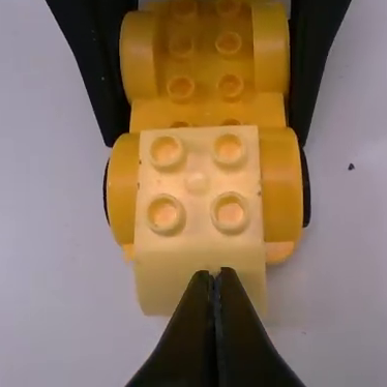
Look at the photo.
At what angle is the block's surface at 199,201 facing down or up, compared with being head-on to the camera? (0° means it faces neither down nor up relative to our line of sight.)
up by 13 degrees
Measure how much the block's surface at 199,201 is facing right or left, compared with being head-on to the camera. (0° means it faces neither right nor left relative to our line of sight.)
left by 6 degrees
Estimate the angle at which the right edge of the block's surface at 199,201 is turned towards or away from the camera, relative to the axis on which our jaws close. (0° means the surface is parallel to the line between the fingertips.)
towards by 3 degrees
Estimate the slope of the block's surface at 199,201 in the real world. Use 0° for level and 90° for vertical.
3 degrees
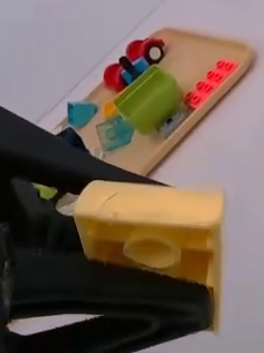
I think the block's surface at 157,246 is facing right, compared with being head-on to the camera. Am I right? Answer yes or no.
no
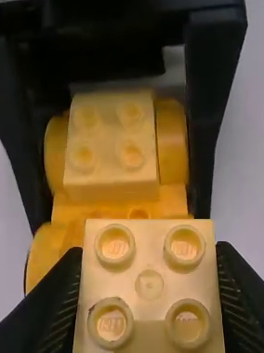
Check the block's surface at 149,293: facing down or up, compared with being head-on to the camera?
up
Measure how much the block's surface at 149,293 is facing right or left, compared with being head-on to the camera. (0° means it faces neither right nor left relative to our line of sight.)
left by 2 degrees
